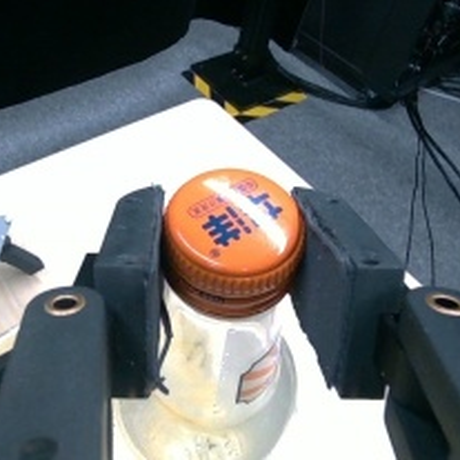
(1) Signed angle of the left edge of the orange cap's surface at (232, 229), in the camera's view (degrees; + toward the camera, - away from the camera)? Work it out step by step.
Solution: Normal (right, down, forward): [0.09, -0.61, -0.79]
Result: 7
